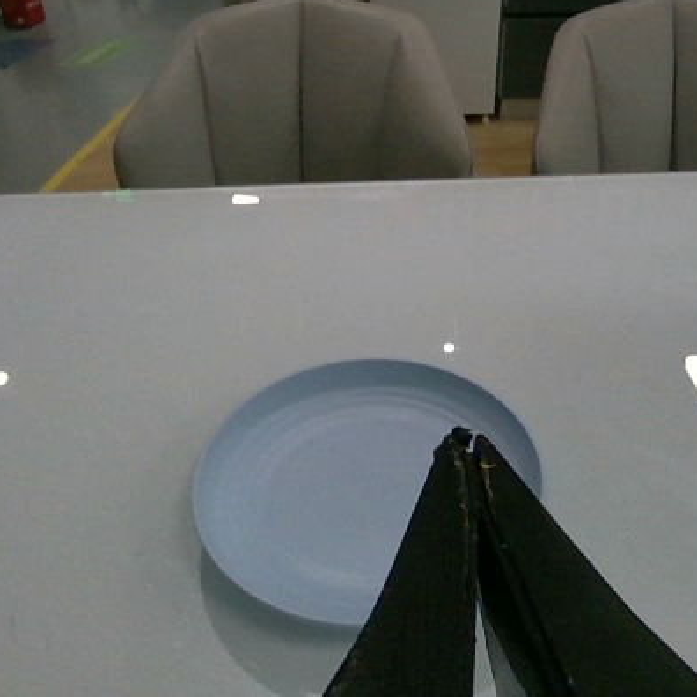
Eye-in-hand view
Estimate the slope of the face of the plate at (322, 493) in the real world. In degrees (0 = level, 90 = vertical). 2°
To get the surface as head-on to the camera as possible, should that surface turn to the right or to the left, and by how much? turn it to the right by 4°
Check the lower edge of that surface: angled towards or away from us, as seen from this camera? towards us
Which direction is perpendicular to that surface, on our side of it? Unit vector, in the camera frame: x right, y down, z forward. x=-0.02, y=-0.81, z=-0.59
